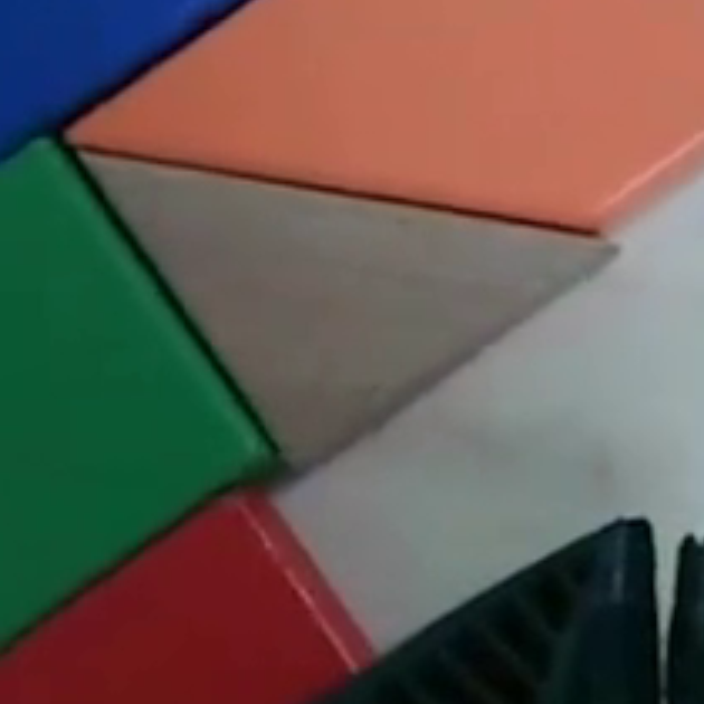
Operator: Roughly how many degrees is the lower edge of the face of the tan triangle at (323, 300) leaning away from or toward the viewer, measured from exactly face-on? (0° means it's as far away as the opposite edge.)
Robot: 6° toward the viewer.
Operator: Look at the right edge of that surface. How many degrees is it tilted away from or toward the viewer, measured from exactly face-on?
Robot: 11° toward the viewer.
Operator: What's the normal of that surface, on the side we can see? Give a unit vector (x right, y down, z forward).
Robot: [-0.17, -0.06, -0.98]
